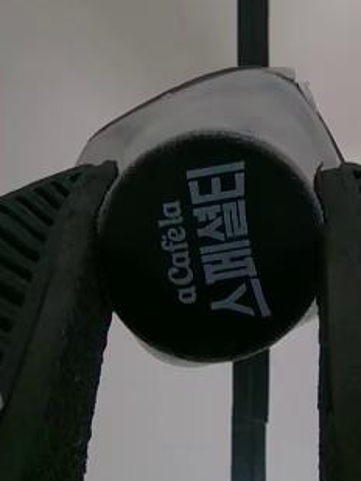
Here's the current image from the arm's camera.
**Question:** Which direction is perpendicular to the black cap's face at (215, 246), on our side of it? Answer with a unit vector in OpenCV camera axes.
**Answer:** (-0.12, 0.37, -0.92)

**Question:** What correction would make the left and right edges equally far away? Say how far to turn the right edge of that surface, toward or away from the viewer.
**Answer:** turn it 4° away from the viewer

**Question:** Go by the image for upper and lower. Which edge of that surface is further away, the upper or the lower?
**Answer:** lower

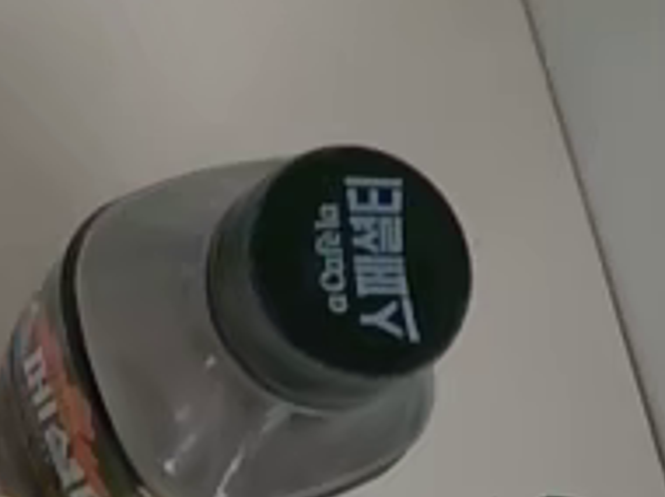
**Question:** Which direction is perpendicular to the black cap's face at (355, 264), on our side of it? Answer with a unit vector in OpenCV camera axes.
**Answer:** (0.41, -0.30, -0.86)

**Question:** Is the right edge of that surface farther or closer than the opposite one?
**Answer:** farther

